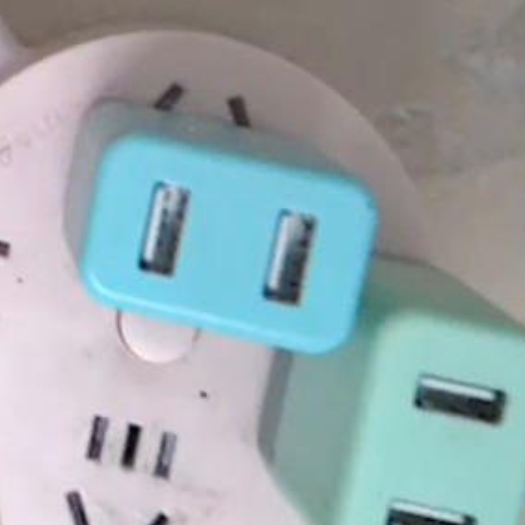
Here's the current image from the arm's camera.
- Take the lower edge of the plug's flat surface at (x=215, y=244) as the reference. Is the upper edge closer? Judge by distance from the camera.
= Yes
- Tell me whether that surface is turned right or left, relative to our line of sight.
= Right
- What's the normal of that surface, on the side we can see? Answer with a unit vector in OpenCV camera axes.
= (0.17, 0.20, -0.97)
